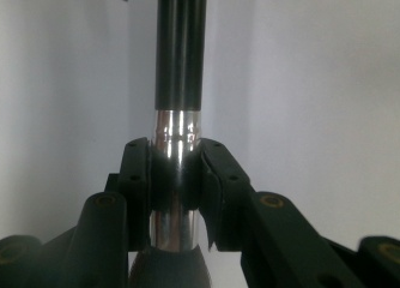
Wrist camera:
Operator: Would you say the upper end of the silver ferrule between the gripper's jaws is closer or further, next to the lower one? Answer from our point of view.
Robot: closer
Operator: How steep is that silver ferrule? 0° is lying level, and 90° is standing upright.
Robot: 6 deg
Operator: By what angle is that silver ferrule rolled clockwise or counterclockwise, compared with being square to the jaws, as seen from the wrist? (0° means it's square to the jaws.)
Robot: 1 deg clockwise
